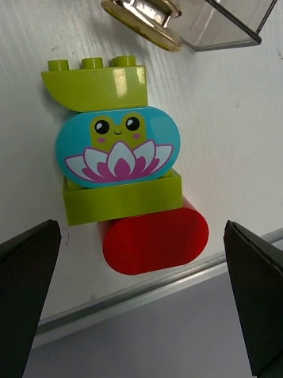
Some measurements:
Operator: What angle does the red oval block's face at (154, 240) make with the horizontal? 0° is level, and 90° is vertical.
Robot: 1°
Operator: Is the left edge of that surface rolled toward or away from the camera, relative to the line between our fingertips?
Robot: Toward
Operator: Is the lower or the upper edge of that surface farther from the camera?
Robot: Lower
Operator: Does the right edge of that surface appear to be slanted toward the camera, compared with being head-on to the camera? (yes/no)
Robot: No
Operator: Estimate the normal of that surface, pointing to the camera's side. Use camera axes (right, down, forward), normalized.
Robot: (0.20, 0.33, -0.92)
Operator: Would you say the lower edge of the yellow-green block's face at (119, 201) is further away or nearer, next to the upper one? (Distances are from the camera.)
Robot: Further away
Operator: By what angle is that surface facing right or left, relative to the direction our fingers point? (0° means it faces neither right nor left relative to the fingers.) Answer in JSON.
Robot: {"direction": "right", "degrees": 16}
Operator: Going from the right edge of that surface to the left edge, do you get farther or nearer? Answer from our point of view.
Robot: Nearer
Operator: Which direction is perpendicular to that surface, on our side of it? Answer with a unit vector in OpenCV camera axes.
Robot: (0.20, 0.35, -0.92)
